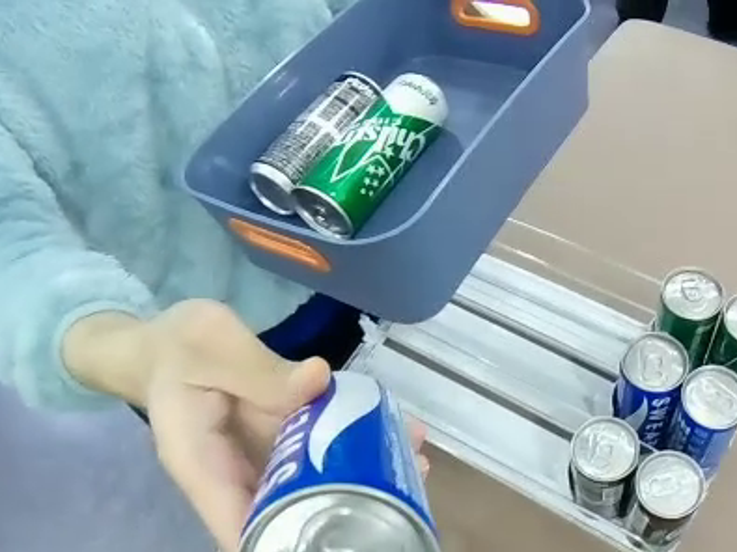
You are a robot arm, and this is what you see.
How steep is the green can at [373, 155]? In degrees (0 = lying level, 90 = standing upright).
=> 1°
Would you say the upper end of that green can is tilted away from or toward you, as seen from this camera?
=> away from me
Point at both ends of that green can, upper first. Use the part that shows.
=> [436, 84] and [312, 227]
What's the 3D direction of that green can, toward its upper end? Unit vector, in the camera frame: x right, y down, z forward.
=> [0.56, -0.75, 0.34]
